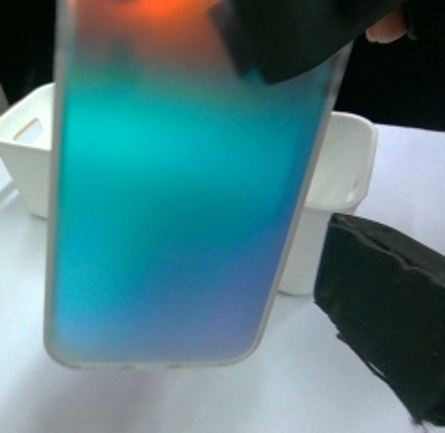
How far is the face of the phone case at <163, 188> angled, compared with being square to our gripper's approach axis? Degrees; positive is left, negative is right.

-3

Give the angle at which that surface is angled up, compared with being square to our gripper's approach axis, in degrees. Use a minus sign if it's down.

-8

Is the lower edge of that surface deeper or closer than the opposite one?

deeper

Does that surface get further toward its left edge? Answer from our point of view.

no

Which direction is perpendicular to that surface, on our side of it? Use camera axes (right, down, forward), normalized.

(0.31, 0.42, -0.85)

